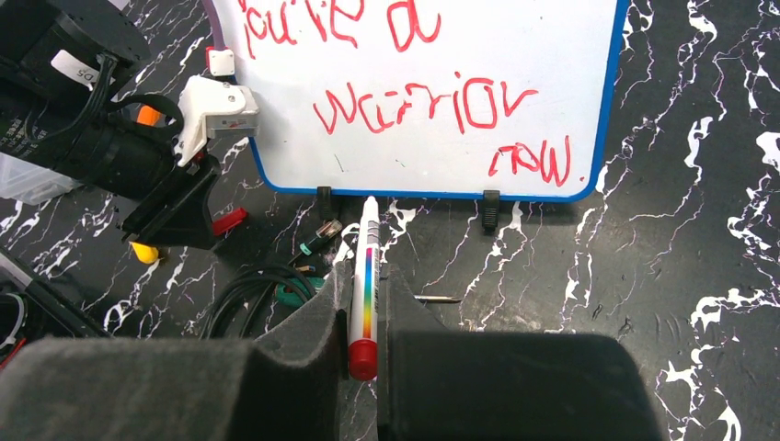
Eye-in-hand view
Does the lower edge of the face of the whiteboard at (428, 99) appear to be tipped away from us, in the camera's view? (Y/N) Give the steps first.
Normal (right, down, forward): [-0.28, 0.54, -0.79]
Result: Y
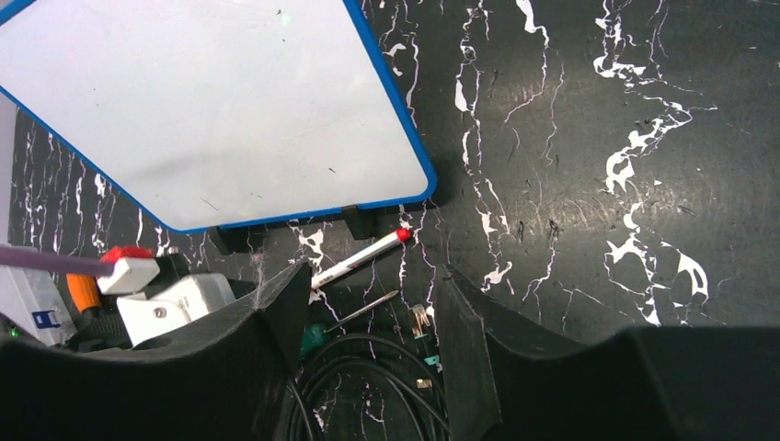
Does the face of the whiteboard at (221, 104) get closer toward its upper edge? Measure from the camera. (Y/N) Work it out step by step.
Normal (right, down, forward): [-0.22, 0.75, -0.63]
Result: Y
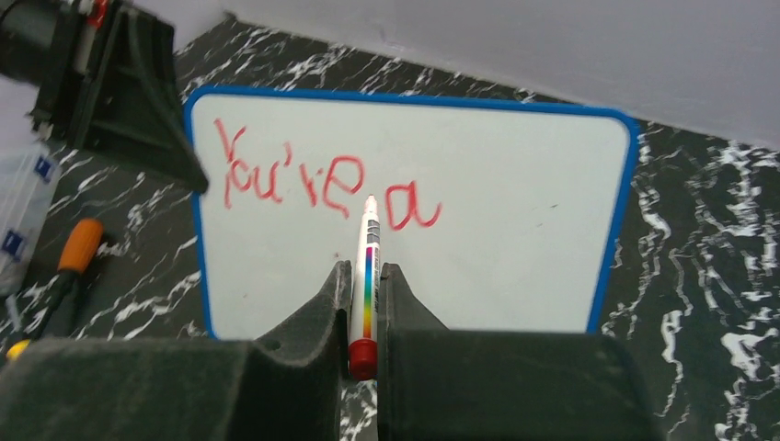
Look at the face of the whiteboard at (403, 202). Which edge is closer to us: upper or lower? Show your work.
Normal (right, down, forward): [-0.19, 0.30, -0.93]
Result: upper
